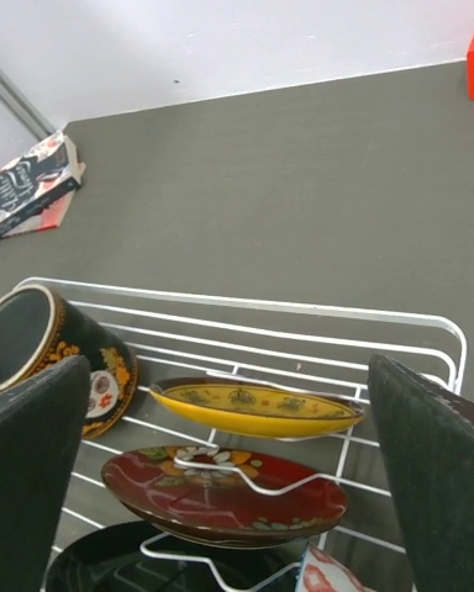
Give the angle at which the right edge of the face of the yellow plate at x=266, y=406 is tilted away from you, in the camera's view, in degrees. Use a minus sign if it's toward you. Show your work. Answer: Normal (right, down, forward): (-0.01, -0.99, -0.12)
Result: 1
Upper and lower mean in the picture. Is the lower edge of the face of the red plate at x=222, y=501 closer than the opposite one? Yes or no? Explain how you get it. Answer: Normal (right, down, forward): (0.14, -0.99, 0.03)
Result: yes
